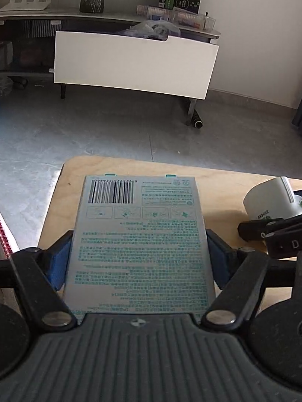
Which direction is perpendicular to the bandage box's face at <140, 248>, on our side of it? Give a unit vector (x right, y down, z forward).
[0.06, -0.67, -0.74]

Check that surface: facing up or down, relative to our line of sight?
up

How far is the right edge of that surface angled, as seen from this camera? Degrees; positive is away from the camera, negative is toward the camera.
2

